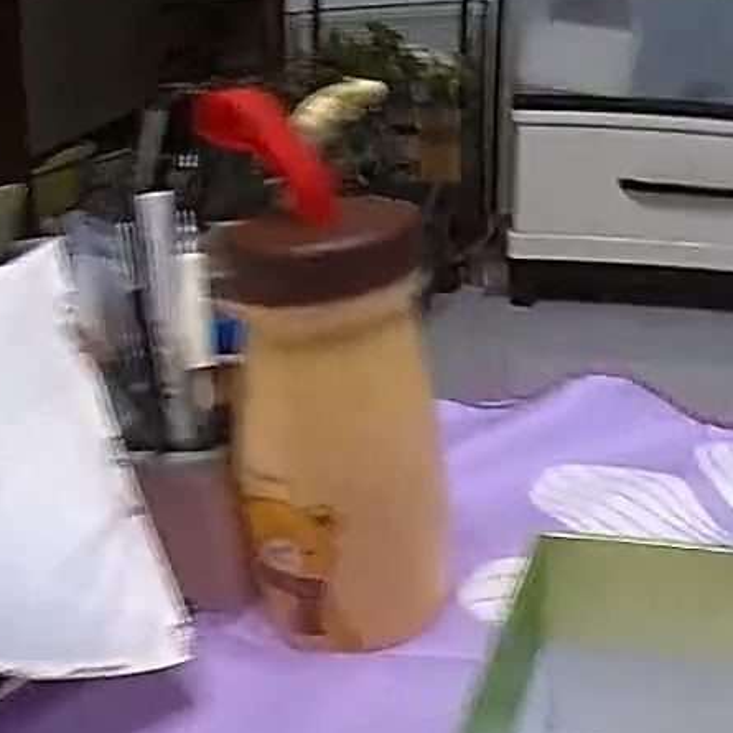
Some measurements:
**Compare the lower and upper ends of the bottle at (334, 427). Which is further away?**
lower

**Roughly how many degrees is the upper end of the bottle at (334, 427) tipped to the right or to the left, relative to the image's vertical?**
left by 5 degrees

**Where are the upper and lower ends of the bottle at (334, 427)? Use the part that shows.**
(322, 201) and (358, 653)

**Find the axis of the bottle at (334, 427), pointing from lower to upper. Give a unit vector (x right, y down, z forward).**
x=-0.07, y=-0.95, z=-0.31

